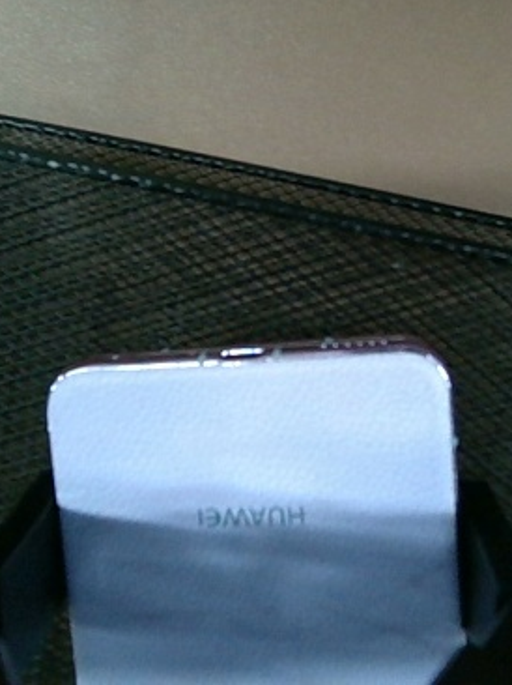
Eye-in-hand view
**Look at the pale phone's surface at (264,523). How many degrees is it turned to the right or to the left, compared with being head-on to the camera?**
To the left by 7°

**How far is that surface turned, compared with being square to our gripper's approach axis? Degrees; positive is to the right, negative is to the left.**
-3

